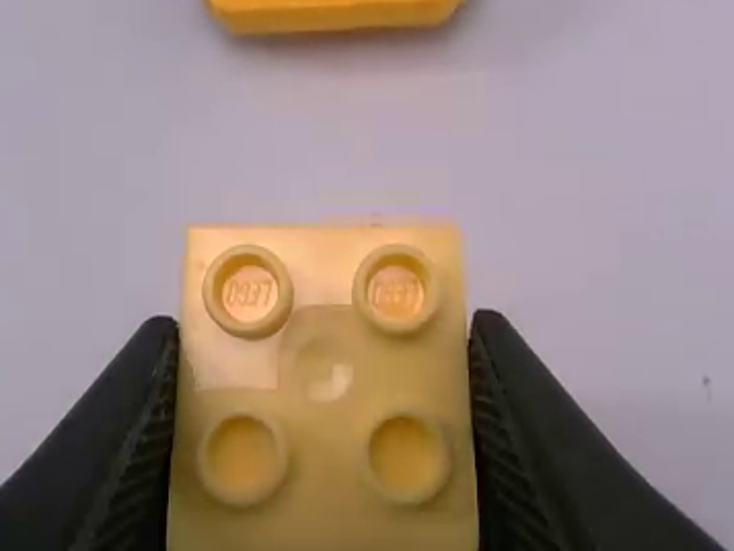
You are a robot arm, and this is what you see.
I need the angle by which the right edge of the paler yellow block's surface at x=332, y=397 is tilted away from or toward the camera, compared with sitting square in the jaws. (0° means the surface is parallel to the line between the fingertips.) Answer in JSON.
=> {"direction": "toward", "degrees": 1}
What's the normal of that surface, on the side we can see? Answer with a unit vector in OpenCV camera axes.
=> x=0.02, y=-0.10, z=-0.99
